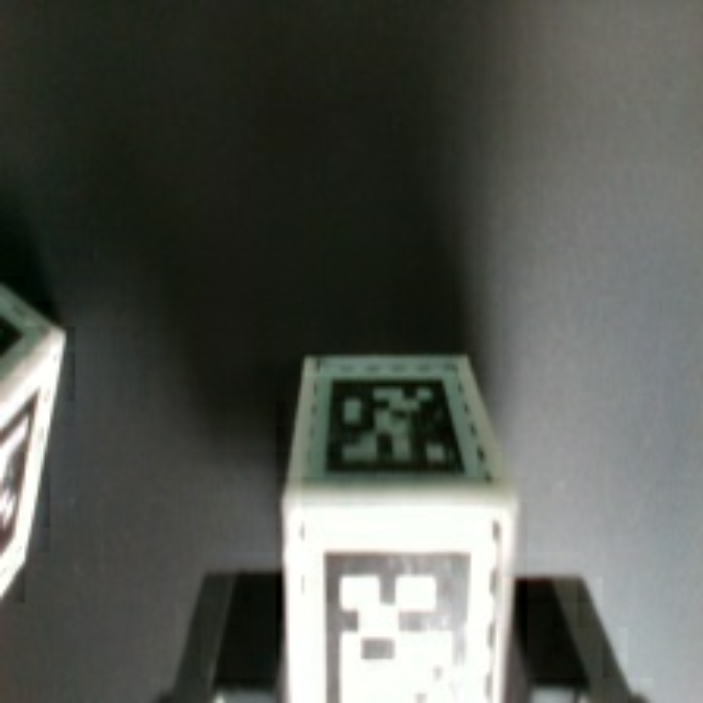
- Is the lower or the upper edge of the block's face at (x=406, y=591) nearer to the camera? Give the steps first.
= Normal (right, down, forward): [0.00, 0.32, -0.95]
Result: the upper edge
